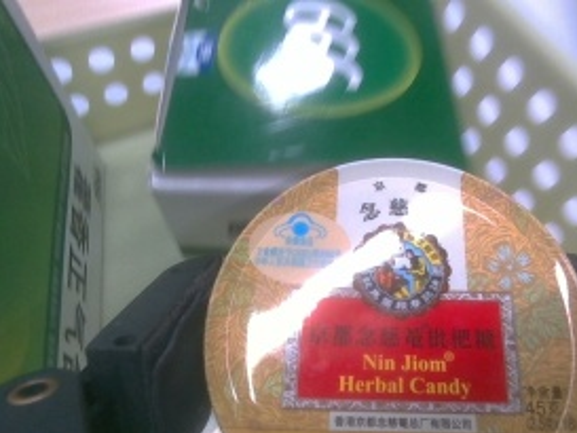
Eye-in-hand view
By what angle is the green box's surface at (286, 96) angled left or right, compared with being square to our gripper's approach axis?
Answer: 5 degrees right.
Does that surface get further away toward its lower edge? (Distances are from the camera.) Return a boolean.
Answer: False
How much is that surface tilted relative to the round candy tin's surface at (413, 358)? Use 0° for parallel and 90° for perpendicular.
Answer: 12 degrees.
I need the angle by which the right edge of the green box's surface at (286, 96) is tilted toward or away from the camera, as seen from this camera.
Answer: 2 degrees toward the camera.
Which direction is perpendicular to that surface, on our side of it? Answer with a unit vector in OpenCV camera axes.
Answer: x=-0.04, y=-0.53, z=-0.85
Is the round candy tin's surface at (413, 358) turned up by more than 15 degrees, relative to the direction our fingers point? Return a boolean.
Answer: True
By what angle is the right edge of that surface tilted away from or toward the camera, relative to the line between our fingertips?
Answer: 0 degrees.
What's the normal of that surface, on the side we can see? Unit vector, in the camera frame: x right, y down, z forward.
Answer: x=-0.12, y=-0.34, z=-0.93
